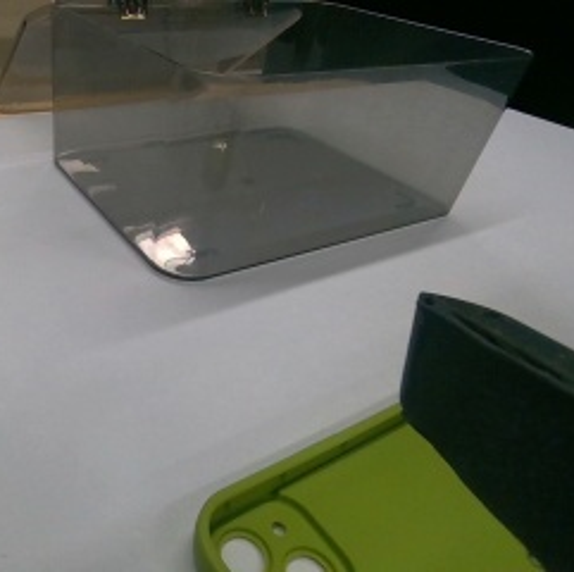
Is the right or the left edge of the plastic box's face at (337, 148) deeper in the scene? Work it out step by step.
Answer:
Normal (right, down, forward): (0.63, 0.58, -0.51)
Result: the right edge
